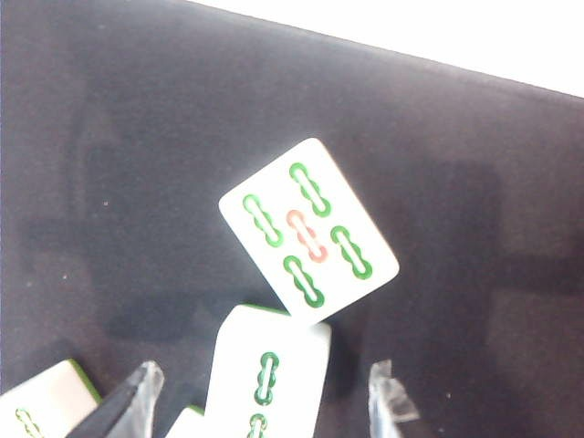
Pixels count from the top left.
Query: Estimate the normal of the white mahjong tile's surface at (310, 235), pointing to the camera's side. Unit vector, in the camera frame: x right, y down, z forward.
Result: (-0.14, 0.17, -0.98)
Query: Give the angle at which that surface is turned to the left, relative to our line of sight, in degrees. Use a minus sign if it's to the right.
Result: 6
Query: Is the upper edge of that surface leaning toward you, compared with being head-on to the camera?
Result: yes
